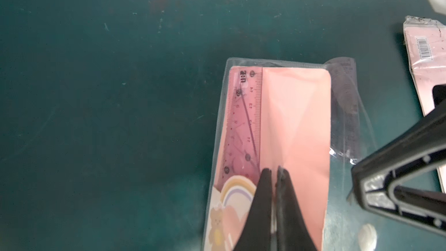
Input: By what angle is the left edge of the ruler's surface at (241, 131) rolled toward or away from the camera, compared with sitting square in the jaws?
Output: 18° away from the camera
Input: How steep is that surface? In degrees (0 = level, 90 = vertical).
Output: 34°
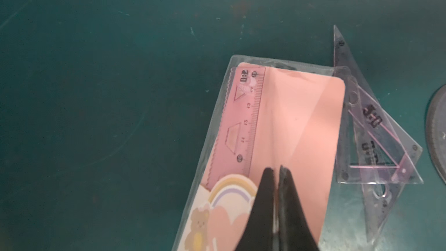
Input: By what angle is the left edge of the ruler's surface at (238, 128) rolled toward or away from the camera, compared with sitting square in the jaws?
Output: 22° away from the camera
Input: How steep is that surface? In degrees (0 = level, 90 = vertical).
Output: 33°
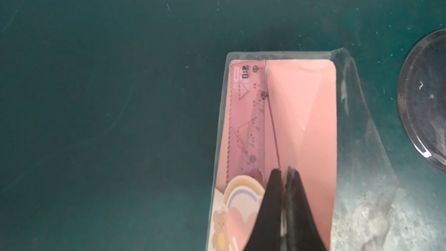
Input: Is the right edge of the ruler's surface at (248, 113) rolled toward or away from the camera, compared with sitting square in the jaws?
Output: toward the camera
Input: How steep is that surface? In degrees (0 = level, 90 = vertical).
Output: 10°
